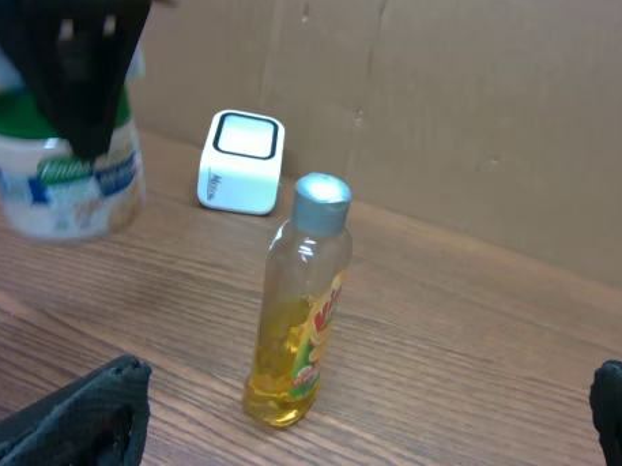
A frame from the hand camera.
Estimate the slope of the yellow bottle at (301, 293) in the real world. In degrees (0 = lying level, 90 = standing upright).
84°
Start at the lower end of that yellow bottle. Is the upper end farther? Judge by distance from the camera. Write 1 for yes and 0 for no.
0
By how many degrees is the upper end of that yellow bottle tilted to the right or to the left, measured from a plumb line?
0°
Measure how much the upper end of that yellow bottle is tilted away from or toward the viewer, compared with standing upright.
away from the viewer by 6°
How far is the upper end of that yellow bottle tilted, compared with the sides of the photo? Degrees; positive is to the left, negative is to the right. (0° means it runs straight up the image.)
-11
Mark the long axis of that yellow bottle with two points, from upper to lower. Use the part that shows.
(325, 174) and (274, 425)
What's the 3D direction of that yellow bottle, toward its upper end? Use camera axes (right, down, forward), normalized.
[0.18, -0.90, -0.39]
